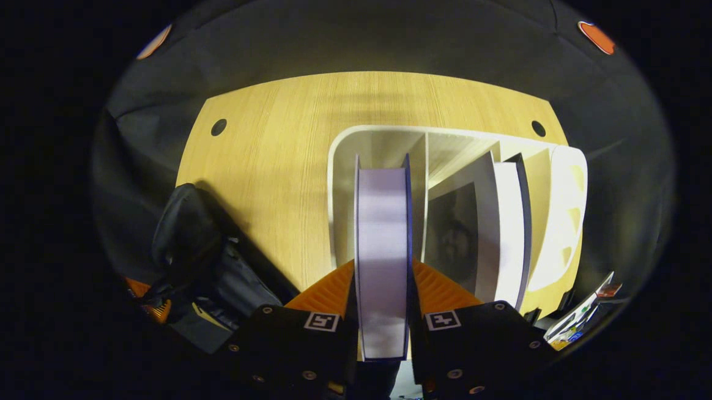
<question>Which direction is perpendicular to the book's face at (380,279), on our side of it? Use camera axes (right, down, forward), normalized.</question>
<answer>(-0.08, -0.27, -0.96)</answer>
